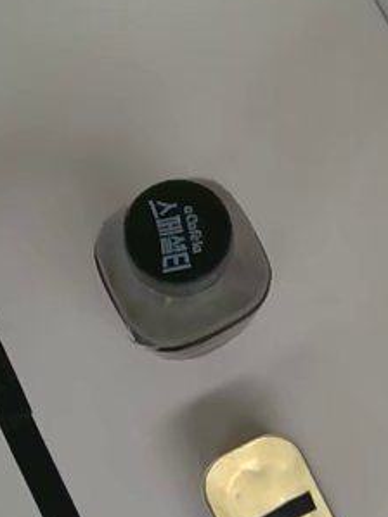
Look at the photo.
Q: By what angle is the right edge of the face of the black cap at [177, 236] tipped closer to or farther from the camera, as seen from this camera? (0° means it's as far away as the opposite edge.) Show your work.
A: Normal (right, down, forward): (-0.03, -0.22, -0.97)
Result: 3 degrees closer to the camera
